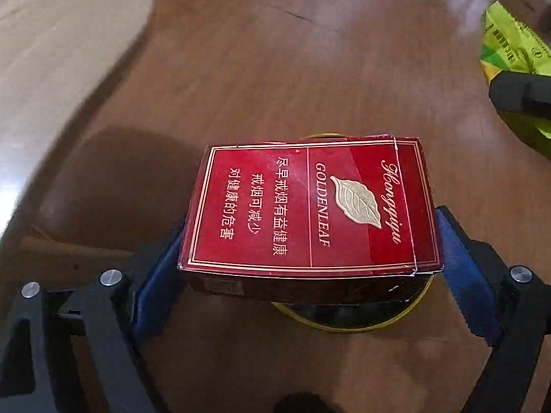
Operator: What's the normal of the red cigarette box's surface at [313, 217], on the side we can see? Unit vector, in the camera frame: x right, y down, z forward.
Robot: [-0.07, -0.47, -0.88]
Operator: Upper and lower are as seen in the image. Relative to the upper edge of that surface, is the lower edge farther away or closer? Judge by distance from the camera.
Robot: Closer
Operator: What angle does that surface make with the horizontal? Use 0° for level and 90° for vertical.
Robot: 15 degrees
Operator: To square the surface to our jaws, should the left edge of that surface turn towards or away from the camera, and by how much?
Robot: Turn it 1 degree away from the camera
